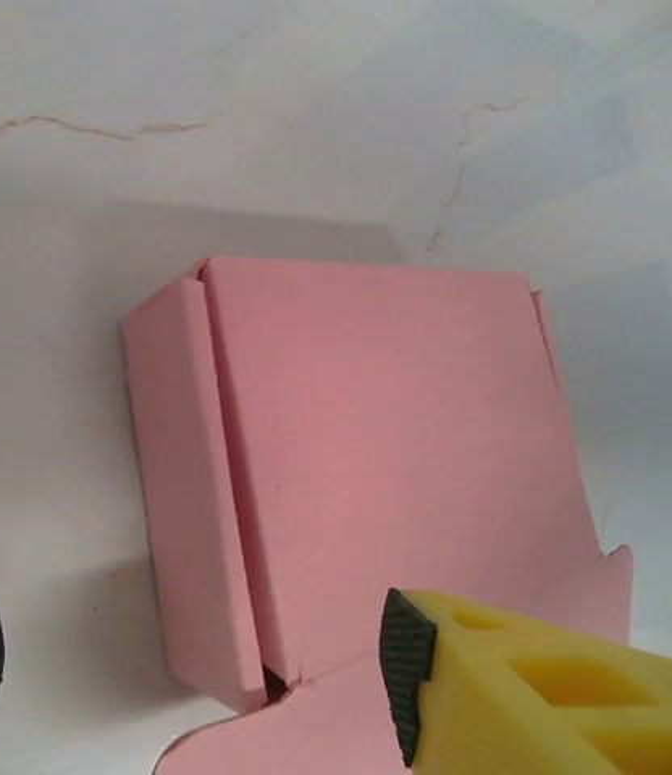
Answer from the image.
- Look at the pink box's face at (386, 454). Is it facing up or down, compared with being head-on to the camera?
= up
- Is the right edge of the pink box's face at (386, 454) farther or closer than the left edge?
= farther
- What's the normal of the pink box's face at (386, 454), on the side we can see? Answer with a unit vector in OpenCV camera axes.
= (0.68, -0.20, -0.70)
